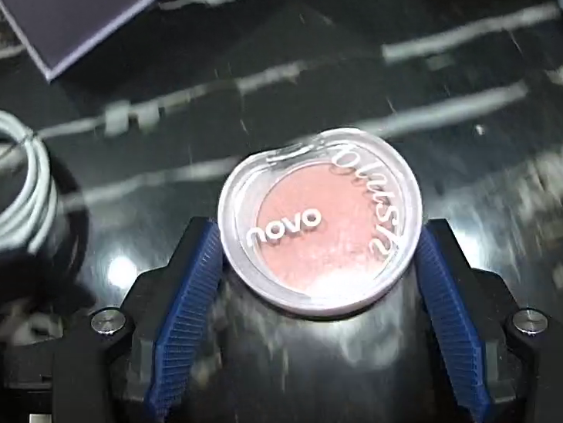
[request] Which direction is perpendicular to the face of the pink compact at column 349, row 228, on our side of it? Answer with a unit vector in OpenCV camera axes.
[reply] x=-0.15, y=-0.31, z=-0.94
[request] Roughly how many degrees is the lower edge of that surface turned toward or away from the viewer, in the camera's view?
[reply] Toward the viewer by 16 degrees.
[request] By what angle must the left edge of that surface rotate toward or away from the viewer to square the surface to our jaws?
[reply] Turn it toward the viewer by 5 degrees.
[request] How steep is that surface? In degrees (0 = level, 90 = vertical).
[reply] 3 degrees.
